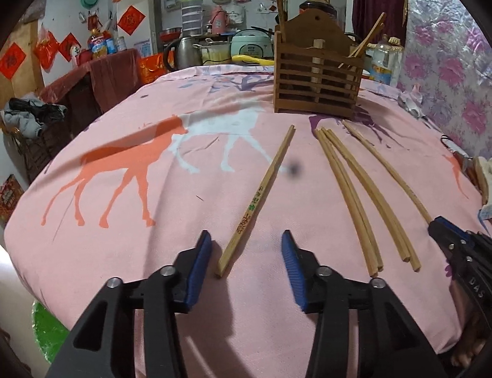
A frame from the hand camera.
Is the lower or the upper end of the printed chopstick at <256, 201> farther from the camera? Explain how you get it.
Ends: upper <294, 126>; lower <215, 275>
Axis, lower to upper (right, down, forward): [0.40, -0.65, 0.65]
Result: The upper end
